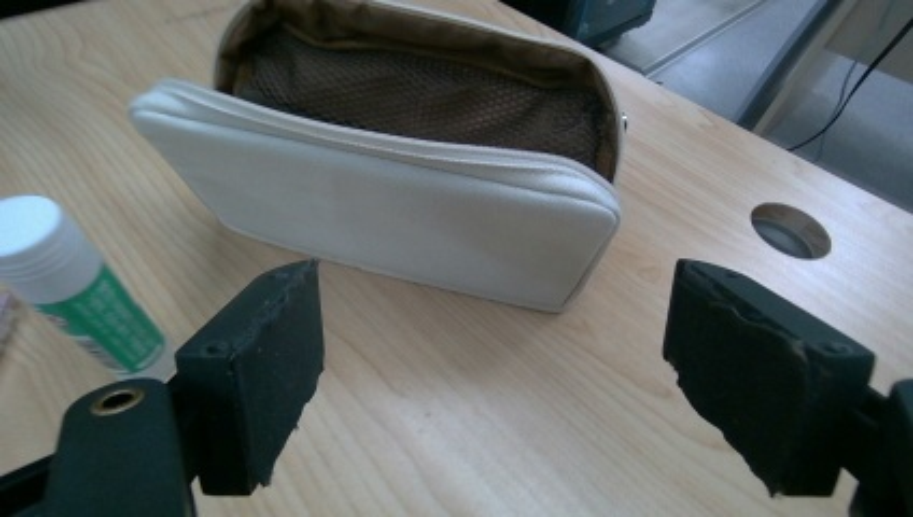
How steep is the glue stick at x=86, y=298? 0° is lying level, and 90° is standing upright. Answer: 86°
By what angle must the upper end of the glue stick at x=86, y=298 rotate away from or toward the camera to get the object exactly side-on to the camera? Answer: Turn it away from the camera by 45°
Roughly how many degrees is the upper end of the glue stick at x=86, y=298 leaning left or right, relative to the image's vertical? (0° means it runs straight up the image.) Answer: Left by 39°
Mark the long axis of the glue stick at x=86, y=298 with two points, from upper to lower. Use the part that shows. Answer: x=3, y=198 and x=156, y=385
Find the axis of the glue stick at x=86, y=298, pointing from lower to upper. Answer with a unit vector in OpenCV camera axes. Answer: x=0.10, y=-0.67, z=-0.74
